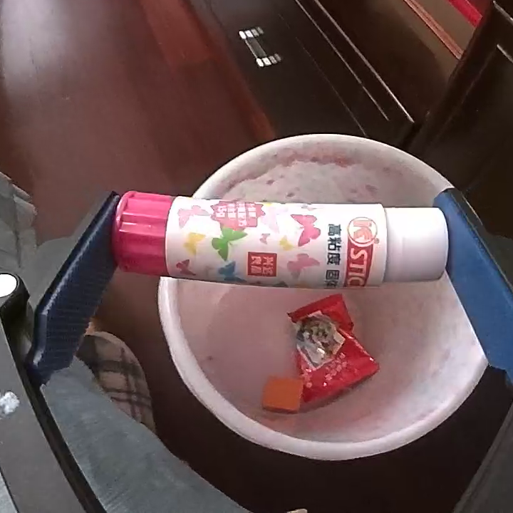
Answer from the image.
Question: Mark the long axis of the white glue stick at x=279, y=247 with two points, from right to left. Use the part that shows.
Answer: x=447, y=246 and x=112, y=230

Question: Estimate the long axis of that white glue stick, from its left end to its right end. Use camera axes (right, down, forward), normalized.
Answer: (1.00, 0.06, -0.06)

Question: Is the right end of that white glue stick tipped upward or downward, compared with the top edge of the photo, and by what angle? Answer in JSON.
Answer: {"direction": "down", "degrees": 3}

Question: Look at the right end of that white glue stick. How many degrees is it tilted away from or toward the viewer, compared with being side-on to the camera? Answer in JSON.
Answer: {"direction": "toward", "degrees": 1}

